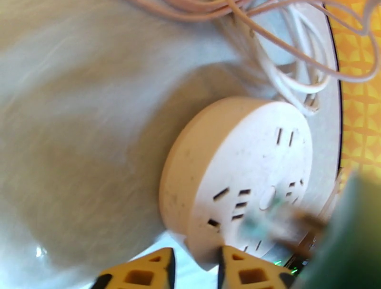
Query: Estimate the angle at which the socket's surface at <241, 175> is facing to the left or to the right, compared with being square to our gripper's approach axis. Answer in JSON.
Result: {"direction": "right", "degrees": 31}
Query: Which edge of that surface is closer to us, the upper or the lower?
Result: the upper edge
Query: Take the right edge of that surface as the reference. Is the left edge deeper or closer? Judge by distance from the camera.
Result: closer
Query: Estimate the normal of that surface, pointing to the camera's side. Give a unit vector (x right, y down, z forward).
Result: x=0.51, y=0.20, z=-0.84
